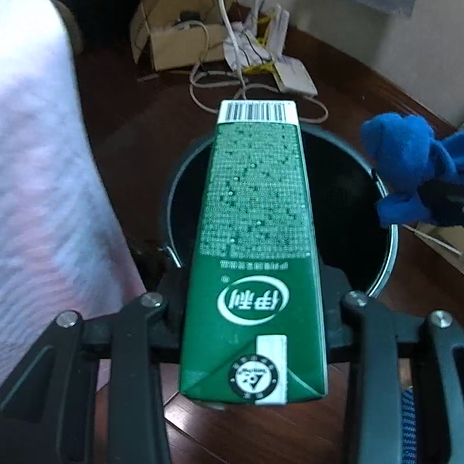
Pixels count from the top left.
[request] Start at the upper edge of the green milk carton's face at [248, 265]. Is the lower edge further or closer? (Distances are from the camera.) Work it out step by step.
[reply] Normal (right, down, forward): (-0.07, -0.54, -0.84)
Result: Closer.
